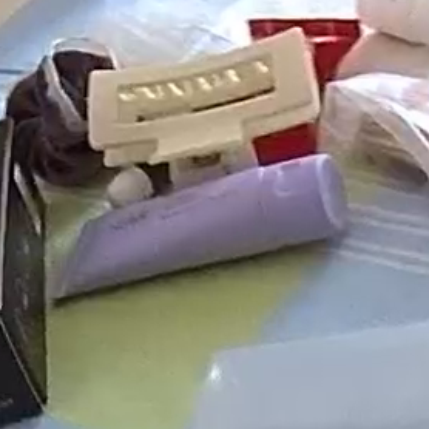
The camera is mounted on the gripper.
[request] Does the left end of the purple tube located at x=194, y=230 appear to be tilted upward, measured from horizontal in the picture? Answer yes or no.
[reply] No.
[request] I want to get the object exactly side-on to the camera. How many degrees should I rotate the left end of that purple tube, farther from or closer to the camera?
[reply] Turn it 27° closer to the camera.
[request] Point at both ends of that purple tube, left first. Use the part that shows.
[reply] x=45, y=273 and x=344, y=191
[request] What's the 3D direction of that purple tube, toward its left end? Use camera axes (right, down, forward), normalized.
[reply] x=-0.87, y=0.22, z=0.43
